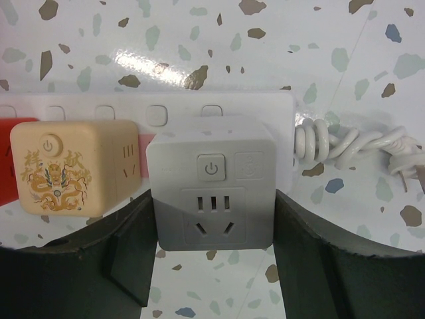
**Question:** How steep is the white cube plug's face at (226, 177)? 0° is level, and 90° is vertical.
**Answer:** 9 degrees

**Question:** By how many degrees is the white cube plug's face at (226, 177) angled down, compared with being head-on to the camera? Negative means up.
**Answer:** 20

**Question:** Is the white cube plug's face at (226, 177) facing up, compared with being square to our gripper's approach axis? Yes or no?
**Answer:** yes

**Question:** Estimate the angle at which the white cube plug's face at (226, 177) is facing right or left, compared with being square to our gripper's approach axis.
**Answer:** 0 degrees

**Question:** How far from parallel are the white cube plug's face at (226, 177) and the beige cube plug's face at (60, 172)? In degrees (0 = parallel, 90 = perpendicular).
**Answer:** 9 degrees

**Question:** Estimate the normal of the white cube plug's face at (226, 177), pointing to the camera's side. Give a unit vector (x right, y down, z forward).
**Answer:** [-0.02, 0.29, -0.96]

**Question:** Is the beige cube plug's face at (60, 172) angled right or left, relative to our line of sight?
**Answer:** left

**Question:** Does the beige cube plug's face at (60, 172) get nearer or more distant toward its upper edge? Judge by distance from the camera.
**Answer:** nearer

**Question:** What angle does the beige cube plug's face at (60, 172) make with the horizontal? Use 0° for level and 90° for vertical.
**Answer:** 0 degrees

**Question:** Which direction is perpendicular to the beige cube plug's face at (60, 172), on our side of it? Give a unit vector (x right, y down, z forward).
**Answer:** [-0.11, 0.16, -0.98]

